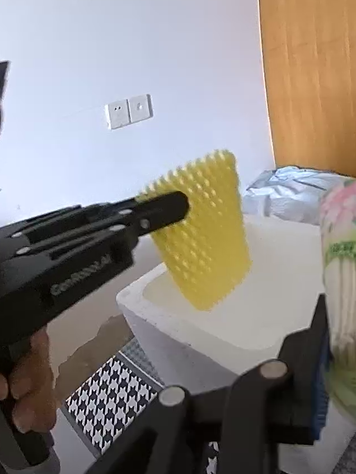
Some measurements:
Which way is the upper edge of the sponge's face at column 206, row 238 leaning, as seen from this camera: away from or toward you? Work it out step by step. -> Normal (right, down, forward): (0.43, 0.36, -0.83)
Result: toward me
